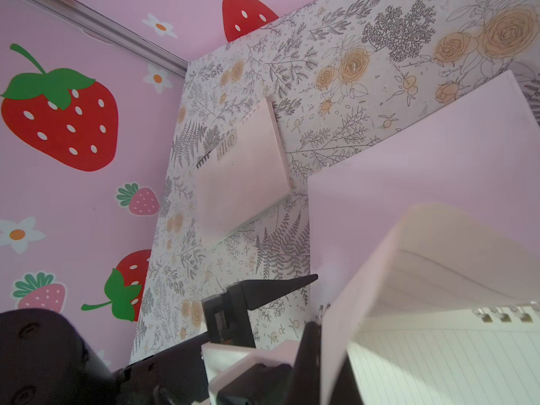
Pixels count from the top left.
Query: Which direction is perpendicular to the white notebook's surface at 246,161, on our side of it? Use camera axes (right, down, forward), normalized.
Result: (-0.72, -0.11, -0.68)
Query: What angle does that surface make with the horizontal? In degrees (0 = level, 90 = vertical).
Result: 3°
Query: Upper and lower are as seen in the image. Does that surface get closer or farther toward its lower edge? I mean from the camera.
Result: closer
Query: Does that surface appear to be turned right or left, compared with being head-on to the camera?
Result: left
